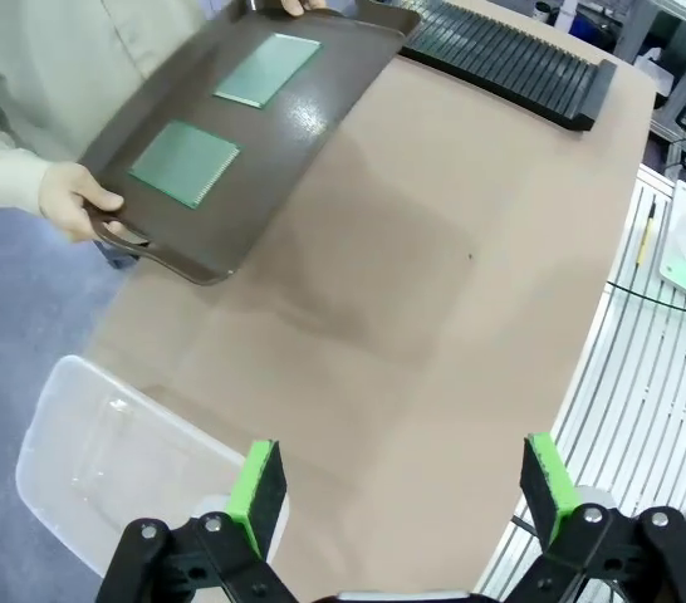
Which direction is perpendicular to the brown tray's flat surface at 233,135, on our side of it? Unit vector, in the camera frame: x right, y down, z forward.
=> [-0.14, -0.33, -0.93]
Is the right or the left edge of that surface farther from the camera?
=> the left edge
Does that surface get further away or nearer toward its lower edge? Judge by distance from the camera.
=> nearer
